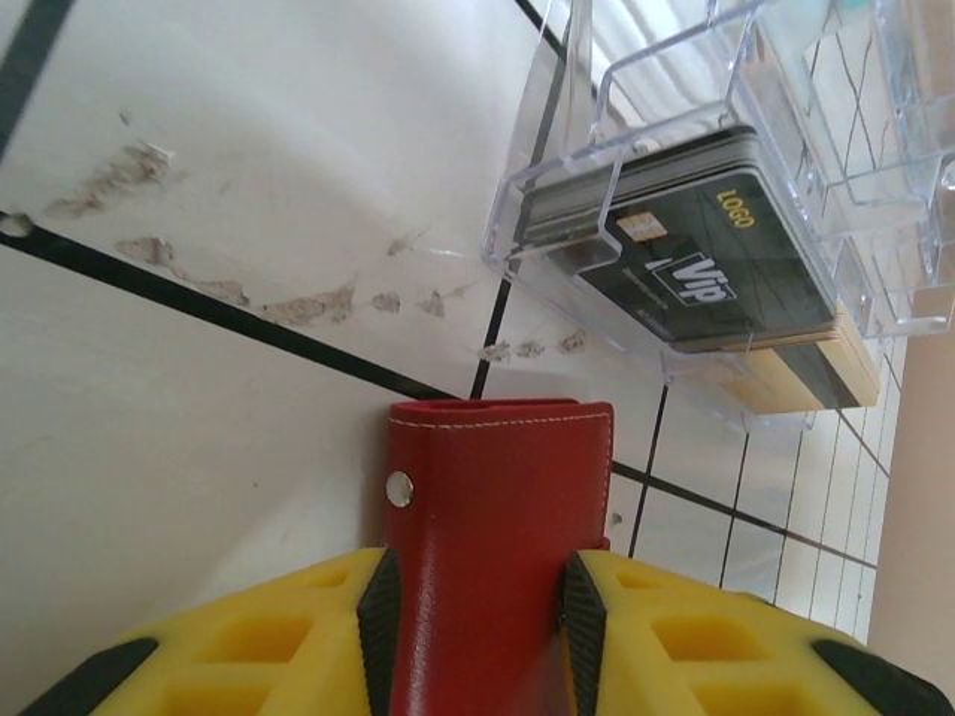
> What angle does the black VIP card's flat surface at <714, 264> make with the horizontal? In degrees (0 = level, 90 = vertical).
78°.
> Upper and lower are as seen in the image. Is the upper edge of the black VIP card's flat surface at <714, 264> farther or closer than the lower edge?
Closer.
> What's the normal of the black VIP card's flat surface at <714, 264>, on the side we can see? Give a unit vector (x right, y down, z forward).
(-0.11, 0.94, -0.31)
